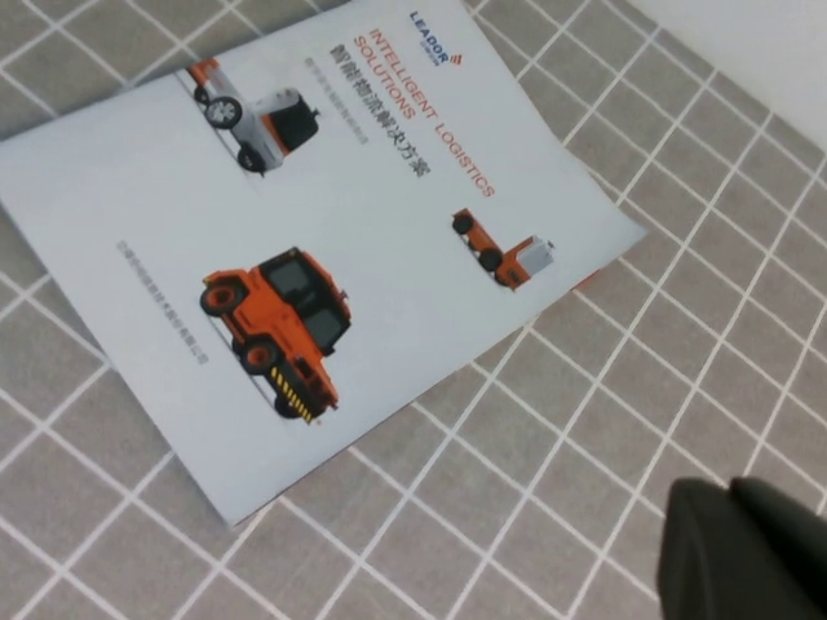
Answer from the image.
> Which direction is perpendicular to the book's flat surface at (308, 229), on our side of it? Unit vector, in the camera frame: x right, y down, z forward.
x=0.29, y=-0.36, z=-0.89
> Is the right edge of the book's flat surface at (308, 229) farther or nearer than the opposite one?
Farther.
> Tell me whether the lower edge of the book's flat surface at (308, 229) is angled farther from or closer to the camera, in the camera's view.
Closer.
